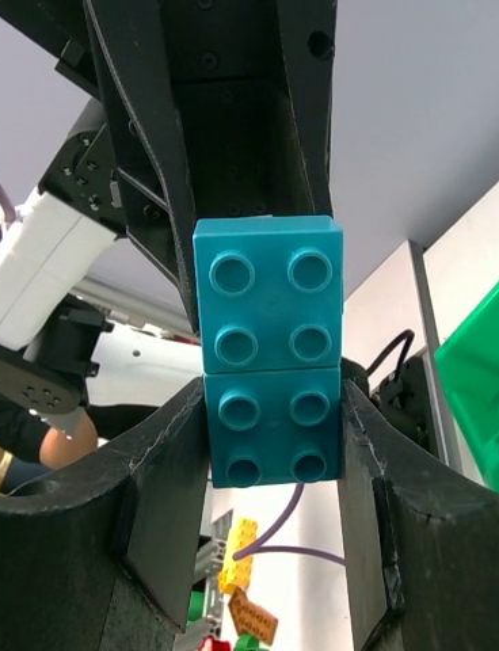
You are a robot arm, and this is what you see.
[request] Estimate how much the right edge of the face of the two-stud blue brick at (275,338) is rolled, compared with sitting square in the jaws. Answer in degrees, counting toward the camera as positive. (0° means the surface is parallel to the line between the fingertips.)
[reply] -4
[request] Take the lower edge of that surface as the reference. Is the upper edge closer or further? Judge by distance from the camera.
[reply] closer
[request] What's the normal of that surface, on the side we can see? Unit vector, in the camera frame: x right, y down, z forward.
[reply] x=-0.02, y=0.32, z=-0.95
